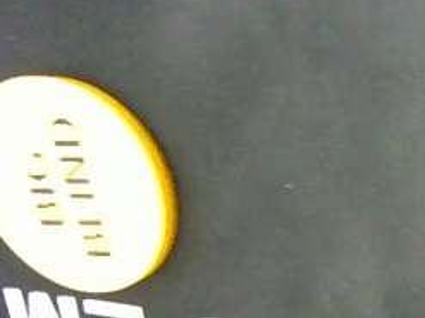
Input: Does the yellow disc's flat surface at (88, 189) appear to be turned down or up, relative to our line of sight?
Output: down
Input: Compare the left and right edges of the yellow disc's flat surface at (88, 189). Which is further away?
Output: the left edge
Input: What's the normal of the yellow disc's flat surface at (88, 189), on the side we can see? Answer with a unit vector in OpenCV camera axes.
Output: (-0.57, 0.19, -0.80)
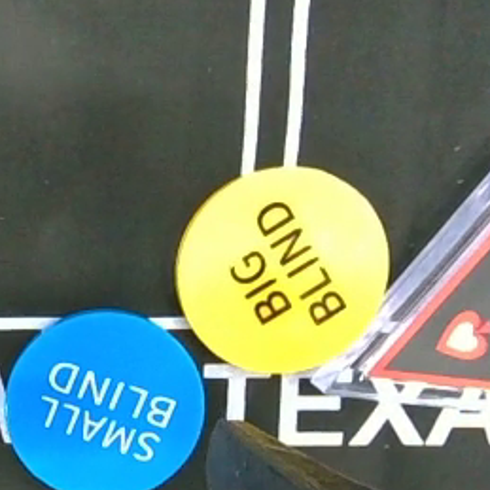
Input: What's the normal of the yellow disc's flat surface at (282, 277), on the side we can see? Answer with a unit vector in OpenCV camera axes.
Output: (0.24, 0.10, -0.97)
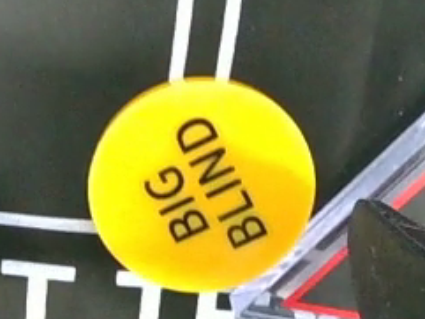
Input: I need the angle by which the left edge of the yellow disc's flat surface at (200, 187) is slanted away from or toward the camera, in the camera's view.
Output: 4° toward the camera
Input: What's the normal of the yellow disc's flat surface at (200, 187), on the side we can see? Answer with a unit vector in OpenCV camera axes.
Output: (0.08, 0.34, -0.94)
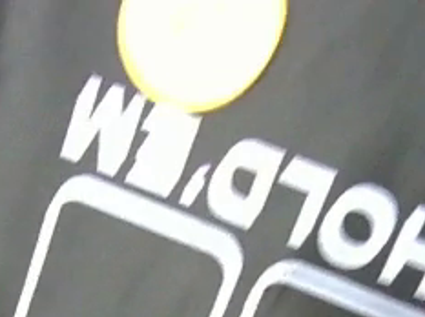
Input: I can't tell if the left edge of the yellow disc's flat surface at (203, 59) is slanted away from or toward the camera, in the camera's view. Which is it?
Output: away from the camera
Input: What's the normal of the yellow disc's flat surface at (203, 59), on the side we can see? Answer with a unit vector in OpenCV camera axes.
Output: (-0.16, -0.09, -0.98)
